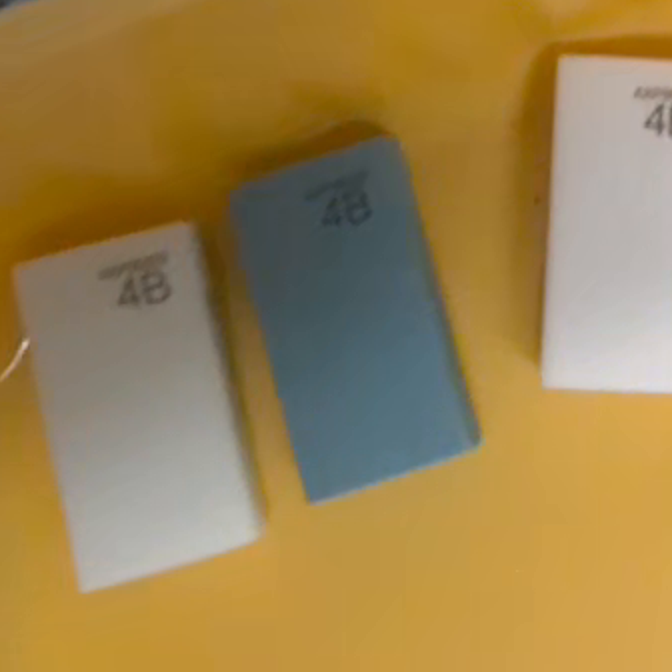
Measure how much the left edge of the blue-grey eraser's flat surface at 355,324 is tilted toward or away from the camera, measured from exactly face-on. 14 degrees away
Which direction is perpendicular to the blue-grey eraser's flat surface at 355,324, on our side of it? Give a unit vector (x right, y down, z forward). x=-0.25, y=0.10, z=-0.96
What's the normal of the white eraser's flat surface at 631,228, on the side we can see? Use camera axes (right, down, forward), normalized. x=-0.22, y=0.07, z=-0.97
